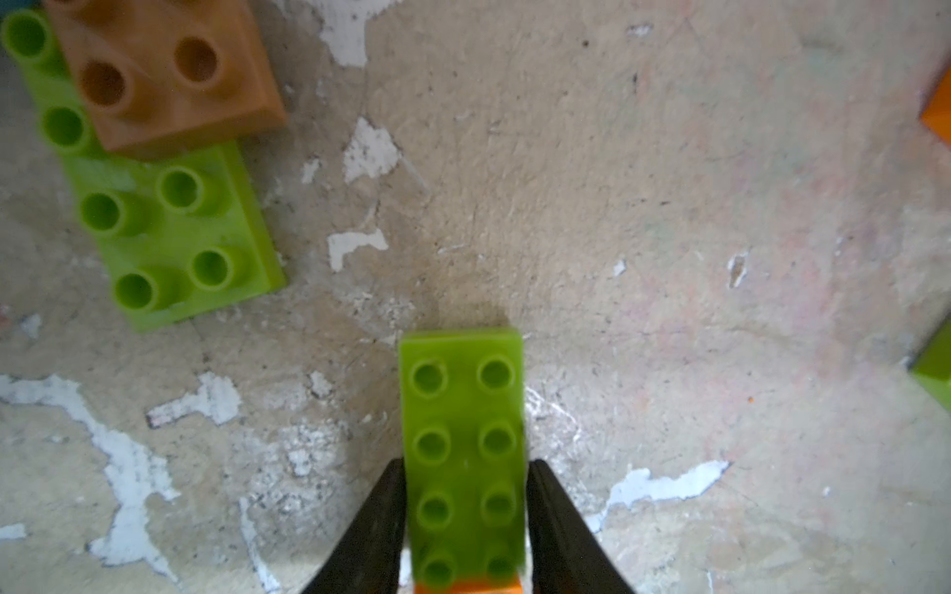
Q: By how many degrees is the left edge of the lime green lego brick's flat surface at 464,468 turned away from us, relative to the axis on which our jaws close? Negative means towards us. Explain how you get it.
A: Normal (right, down, forward): (0.06, 0.10, -0.99)
Line between the fingertips: (1.00, 0.00, 0.01)
Result: -3
